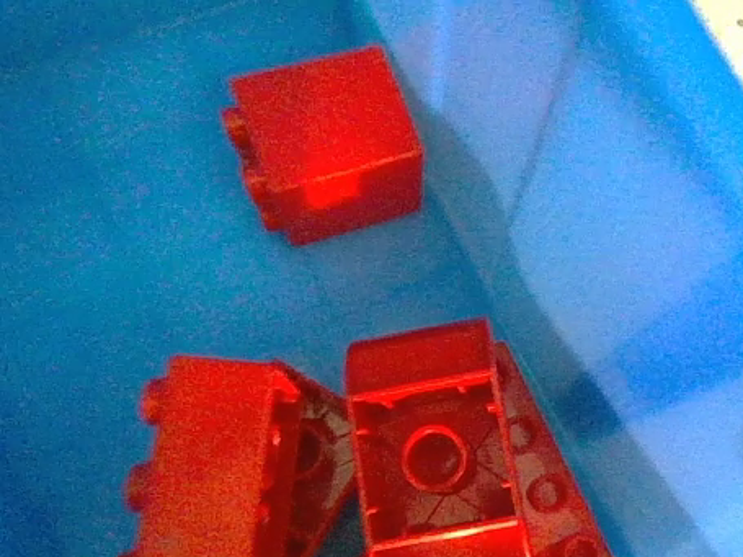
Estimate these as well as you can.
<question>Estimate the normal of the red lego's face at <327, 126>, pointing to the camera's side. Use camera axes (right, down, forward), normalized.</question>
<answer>[-0.08, -0.32, -0.94]</answer>
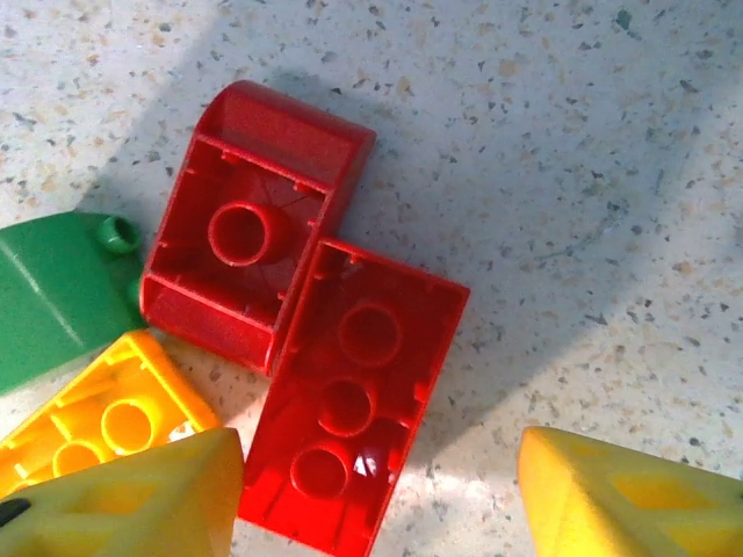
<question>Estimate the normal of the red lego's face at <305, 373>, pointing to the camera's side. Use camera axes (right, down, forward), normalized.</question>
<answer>[-0.12, 0.03, -0.99]</answer>
